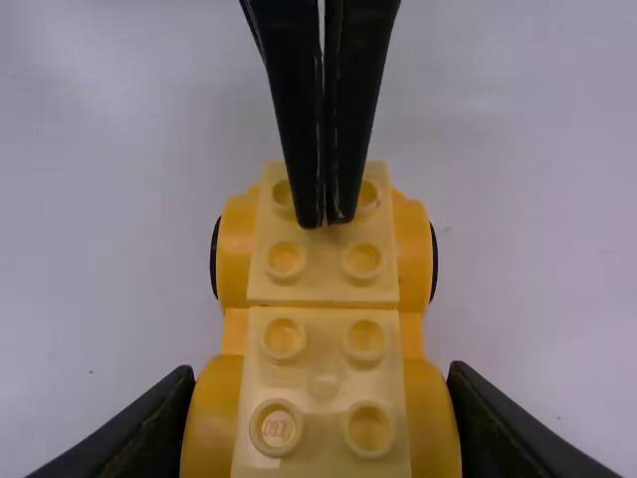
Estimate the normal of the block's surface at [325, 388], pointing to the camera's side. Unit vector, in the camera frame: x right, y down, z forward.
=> (-0.02, -0.46, -0.89)
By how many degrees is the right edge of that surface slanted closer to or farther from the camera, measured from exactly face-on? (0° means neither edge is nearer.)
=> 0 degrees
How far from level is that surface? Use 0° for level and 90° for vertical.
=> 3 degrees
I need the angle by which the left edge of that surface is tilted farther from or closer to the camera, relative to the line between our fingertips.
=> 0 degrees
